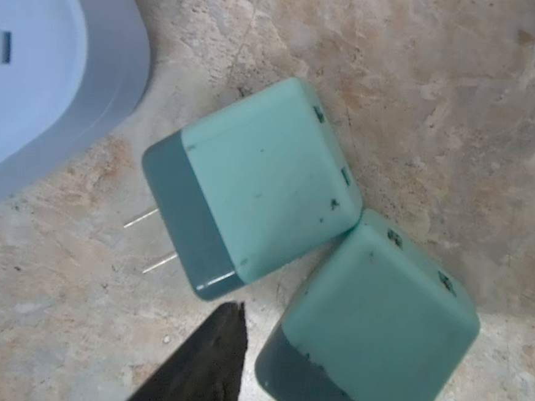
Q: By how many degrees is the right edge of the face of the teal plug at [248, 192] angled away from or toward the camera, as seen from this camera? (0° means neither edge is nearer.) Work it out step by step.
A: Normal (right, down, forward): (-0.23, 0.19, -0.96)
Result: 16° toward the camera
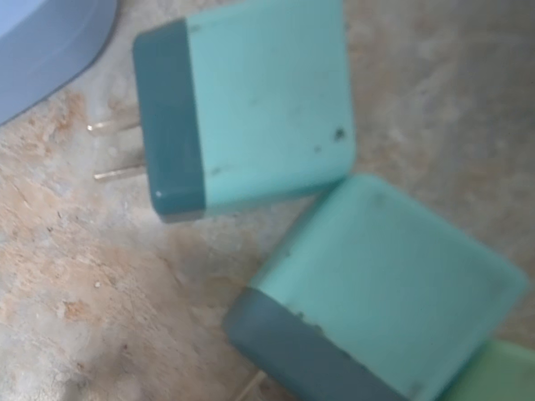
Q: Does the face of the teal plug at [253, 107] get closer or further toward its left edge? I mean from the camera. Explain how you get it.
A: Normal (right, down, forward): (0.25, -0.17, -0.95)
Result: closer
